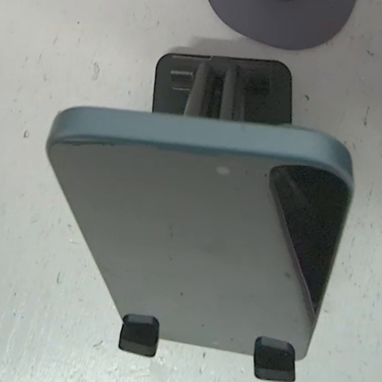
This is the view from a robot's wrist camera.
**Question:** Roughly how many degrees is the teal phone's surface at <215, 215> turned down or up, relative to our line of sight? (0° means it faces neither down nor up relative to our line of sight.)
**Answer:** down by 69 degrees

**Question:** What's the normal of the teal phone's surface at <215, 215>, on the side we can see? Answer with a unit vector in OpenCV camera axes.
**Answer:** [-0.11, 0.91, -0.39]

